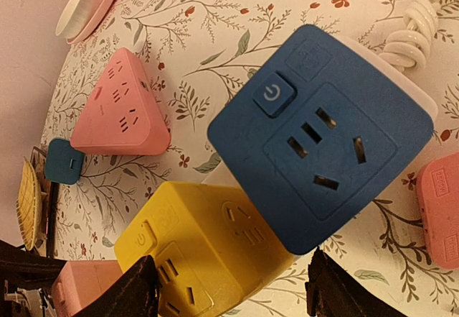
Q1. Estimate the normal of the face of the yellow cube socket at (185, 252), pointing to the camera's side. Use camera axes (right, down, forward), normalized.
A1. (-0.51, -0.16, -0.85)

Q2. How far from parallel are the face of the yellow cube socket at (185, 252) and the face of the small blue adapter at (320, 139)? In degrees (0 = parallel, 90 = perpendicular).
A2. 2°.

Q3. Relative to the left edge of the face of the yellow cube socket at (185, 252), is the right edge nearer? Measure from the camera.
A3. Yes.

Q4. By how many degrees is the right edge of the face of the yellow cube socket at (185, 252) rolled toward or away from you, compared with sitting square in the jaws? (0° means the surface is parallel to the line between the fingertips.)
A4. 29° toward.

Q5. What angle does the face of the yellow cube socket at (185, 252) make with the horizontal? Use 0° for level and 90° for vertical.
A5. 1°.

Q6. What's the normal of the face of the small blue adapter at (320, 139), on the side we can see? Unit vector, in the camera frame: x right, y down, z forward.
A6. (-0.53, -0.13, -0.84)

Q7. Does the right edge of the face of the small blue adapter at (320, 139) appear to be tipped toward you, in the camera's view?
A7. Yes.

